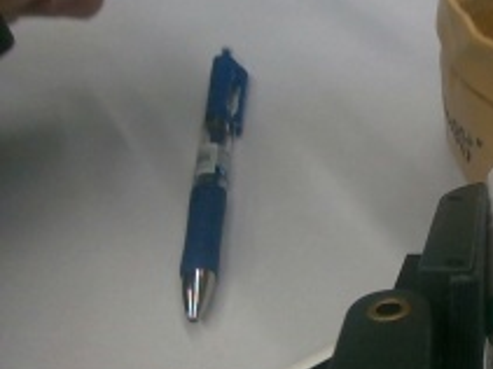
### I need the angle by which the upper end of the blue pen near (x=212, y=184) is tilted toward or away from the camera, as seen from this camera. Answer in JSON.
{"direction": "away", "degrees": 47}

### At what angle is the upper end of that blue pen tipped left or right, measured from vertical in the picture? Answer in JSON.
{"direction": "right", "degrees": 9}

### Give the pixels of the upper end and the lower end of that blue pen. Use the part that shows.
(x=233, y=51) and (x=190, y=321)

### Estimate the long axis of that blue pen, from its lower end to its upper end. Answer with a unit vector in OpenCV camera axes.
[0.07, -0.72, 0.70]

